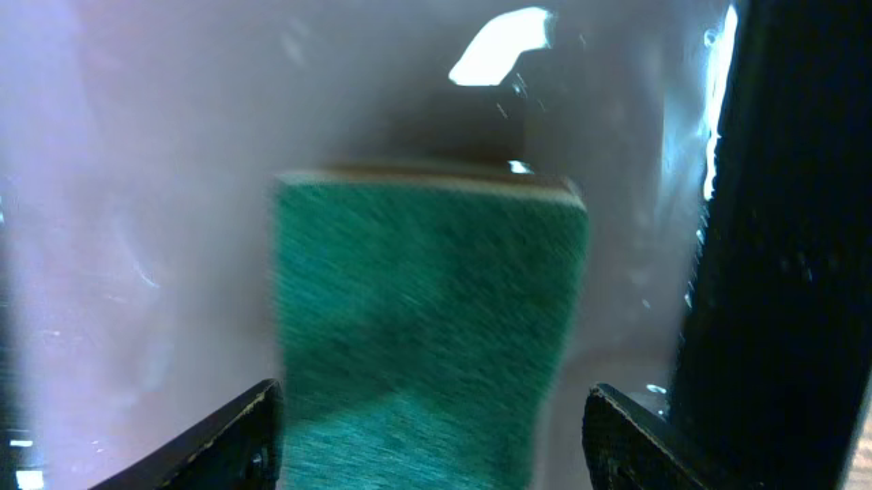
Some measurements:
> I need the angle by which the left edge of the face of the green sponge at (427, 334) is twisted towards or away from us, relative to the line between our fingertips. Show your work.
Normal (right, down, forward): (-0.01, 0.22, -0.97)
Line between the fingertips: (1.00, 0.01, 0.00)
Result: 1° away.
